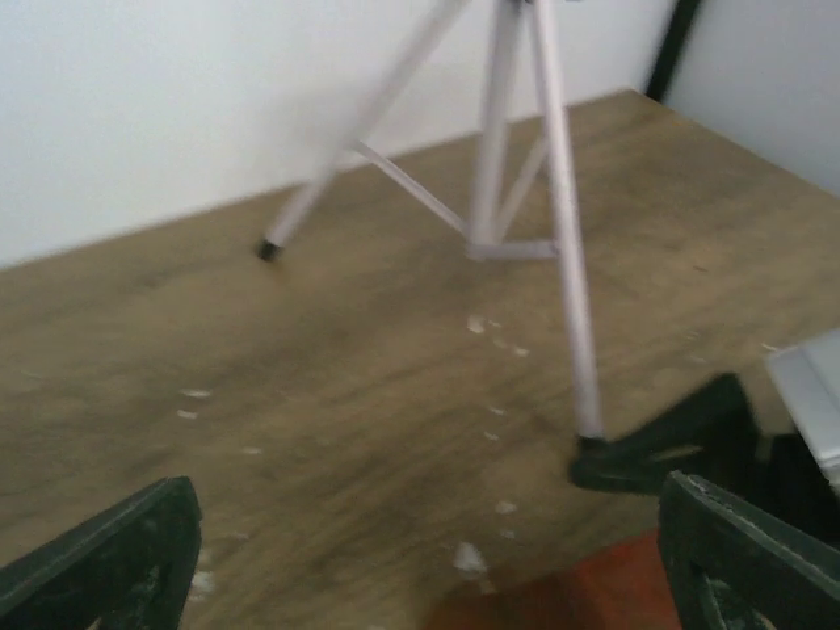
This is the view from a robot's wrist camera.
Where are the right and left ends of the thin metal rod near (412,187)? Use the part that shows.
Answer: (465,229) and (358,143)
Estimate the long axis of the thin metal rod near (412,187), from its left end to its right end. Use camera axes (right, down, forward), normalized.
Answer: [0.75, 0.51, 0.43]
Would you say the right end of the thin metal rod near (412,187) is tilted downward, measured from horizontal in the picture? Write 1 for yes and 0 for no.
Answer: 1
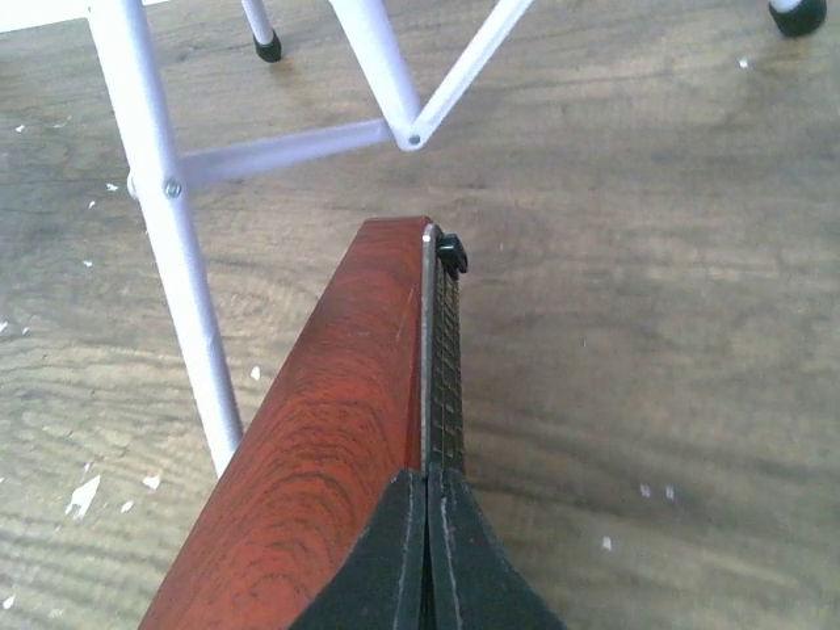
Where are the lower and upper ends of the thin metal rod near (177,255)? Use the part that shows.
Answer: (235,469) and (110,0)
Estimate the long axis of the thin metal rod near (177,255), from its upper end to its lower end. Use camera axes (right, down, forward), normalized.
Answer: [0.01, 0.86, 0.51]
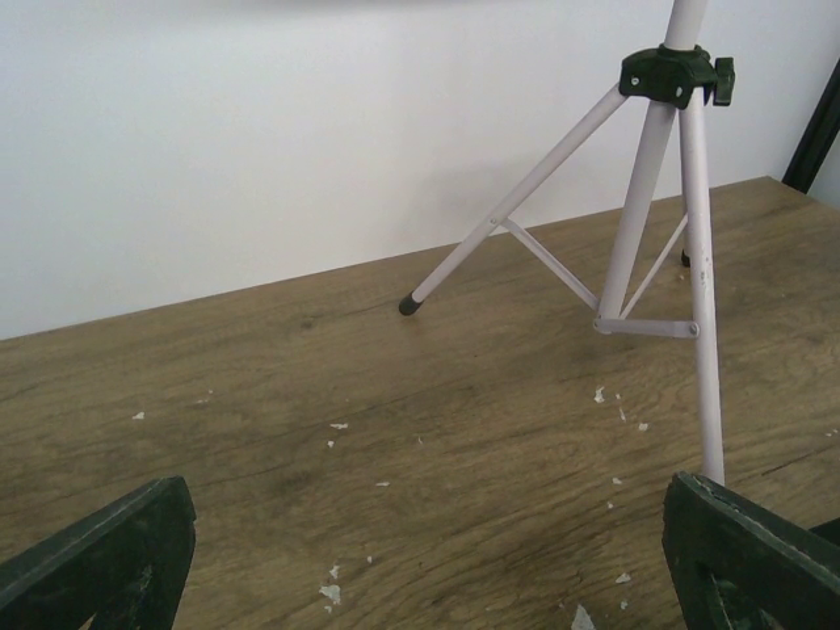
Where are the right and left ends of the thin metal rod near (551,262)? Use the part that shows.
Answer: (597,306) and (505,219)
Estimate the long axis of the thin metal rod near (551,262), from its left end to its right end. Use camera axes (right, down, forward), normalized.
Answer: [0.75, 0.64, 0.18]
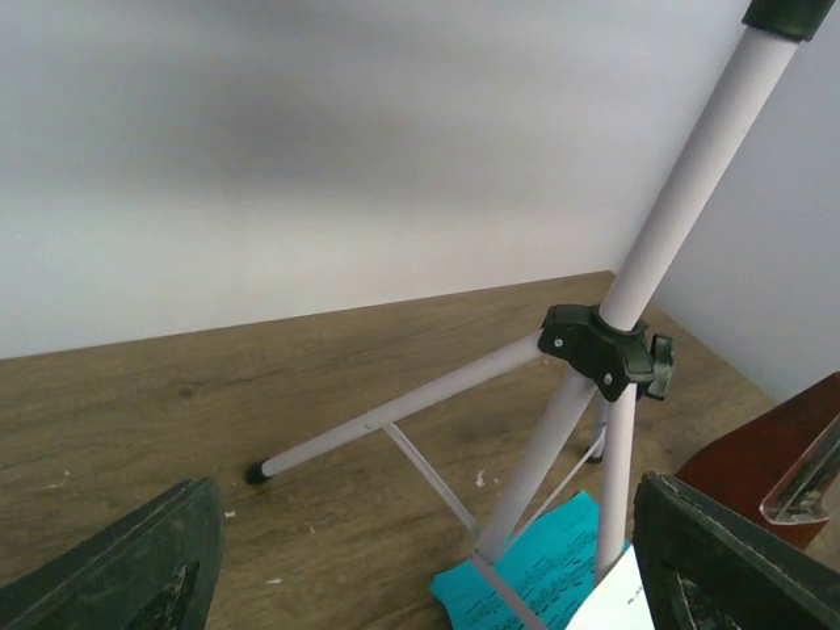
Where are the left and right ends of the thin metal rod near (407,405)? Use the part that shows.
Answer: (261,471) and (544,342)
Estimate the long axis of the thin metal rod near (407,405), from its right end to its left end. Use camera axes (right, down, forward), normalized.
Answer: [-0.71, 0.42, 0.57]
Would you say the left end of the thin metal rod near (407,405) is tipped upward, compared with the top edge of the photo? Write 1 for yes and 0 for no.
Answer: 0
